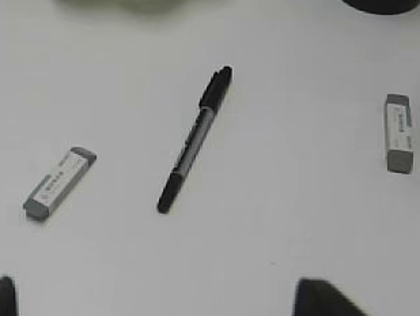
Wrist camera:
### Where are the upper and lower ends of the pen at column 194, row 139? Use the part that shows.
column 227, row 66 and column 161, row 212

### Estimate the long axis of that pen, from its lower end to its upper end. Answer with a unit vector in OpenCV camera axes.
x=0.30, y=-0.72, z=0.62

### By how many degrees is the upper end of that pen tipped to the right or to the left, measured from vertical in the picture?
to the right by 24°

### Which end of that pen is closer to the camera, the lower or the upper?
the lower end

